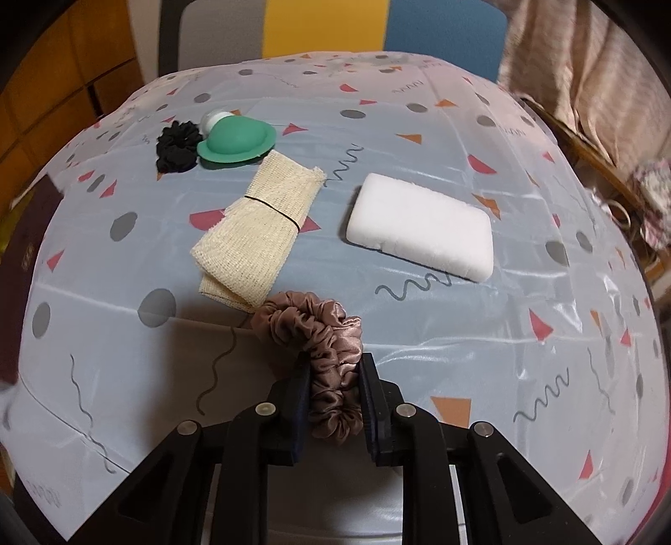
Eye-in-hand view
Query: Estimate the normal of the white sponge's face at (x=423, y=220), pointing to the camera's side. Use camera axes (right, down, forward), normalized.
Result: [0.01, -0.42, -0.91]
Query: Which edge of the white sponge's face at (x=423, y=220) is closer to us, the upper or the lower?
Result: Lower.
